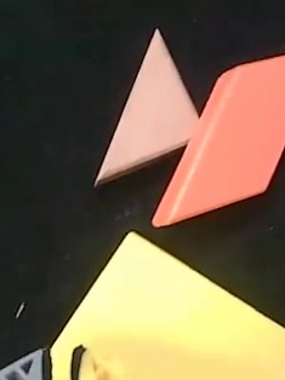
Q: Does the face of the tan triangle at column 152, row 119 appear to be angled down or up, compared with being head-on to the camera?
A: Up.
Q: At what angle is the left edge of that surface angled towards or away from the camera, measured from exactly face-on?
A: 8 degrees towards the camera.
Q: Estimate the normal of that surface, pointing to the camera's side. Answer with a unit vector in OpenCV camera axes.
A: [0.11, -0.31, -0.95]
